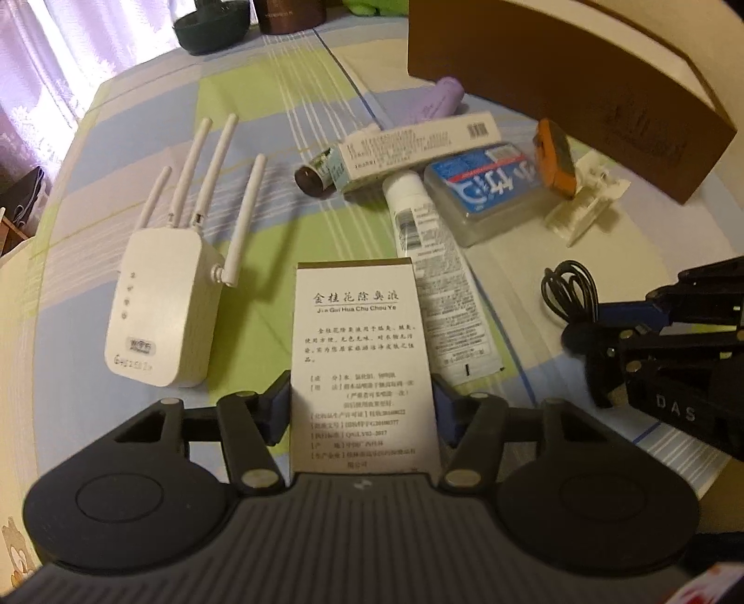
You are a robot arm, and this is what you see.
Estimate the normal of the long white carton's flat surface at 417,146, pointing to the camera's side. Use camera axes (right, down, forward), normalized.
x=0.26, y=0.02, z=-0.96
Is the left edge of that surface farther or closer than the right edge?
Closer.
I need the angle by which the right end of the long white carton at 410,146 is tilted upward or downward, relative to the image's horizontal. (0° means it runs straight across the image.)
15° upward.
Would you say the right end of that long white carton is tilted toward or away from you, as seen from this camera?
Away from me.
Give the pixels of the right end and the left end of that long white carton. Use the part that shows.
504,124 and 318,175
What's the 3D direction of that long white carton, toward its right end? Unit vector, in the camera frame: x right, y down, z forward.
x=0.89, y=-0.40, z=0.22
